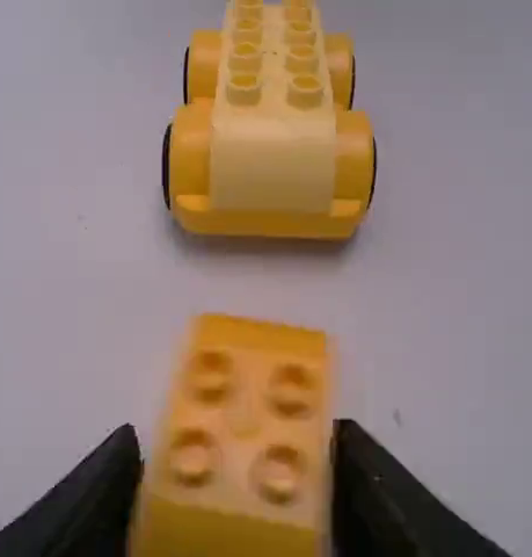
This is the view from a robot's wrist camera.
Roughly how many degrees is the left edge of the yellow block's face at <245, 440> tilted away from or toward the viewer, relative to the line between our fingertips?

toward by 1°

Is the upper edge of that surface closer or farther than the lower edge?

farther

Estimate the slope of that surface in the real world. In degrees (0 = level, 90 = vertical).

1°

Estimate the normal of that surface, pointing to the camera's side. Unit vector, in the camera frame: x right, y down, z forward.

[0.06, -0.61, -0.79]

